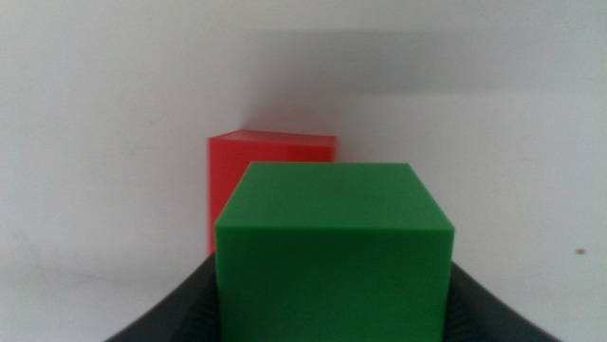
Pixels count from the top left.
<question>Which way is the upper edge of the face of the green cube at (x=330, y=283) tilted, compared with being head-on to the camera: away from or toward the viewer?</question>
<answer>Toward the viewer</answer>
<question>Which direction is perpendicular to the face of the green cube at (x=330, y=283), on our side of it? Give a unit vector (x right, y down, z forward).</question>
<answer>x=-0.01, y=0.27, z=-0.96</answer>
